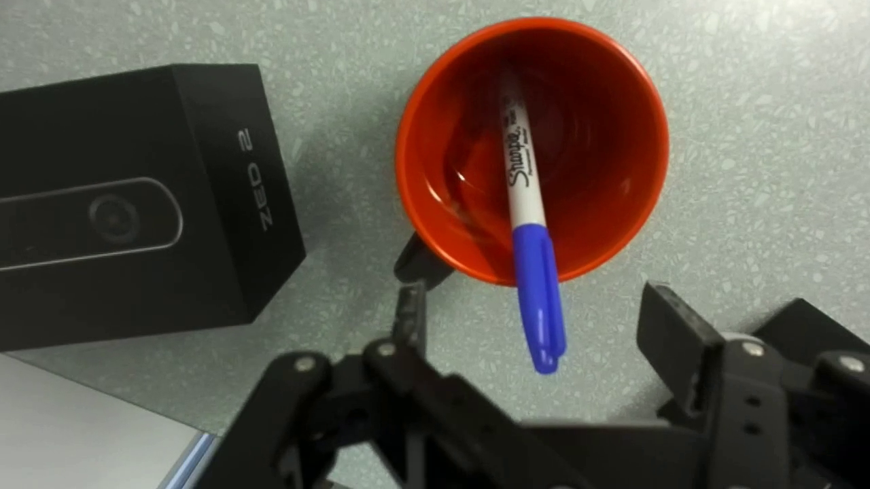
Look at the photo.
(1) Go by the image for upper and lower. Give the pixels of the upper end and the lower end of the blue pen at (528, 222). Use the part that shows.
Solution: (509, 69) and (547, 373)
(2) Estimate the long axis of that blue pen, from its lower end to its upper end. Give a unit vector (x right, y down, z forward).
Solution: (-0.01, -0.86, 0.51)
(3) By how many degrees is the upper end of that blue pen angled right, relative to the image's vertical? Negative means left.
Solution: -7
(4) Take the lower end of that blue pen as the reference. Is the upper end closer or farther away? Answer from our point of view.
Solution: Farther away
